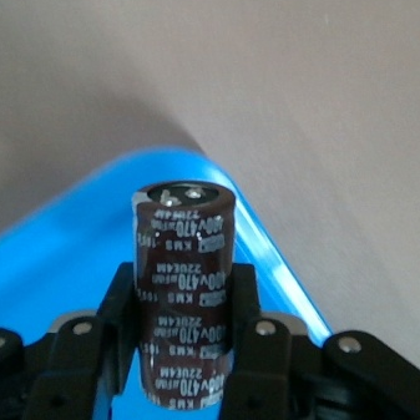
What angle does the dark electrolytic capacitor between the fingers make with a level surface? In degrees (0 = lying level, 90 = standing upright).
2 deg

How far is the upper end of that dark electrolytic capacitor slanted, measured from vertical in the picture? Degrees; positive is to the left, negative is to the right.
-2

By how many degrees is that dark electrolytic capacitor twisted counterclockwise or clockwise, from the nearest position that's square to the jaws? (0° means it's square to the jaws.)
CW by 4 deg

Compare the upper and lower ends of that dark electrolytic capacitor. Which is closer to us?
Upper

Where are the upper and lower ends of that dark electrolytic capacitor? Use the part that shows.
(189, 181) and (180, 409)

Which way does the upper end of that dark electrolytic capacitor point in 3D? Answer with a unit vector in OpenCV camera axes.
[0.04, -0.96, -0.26]

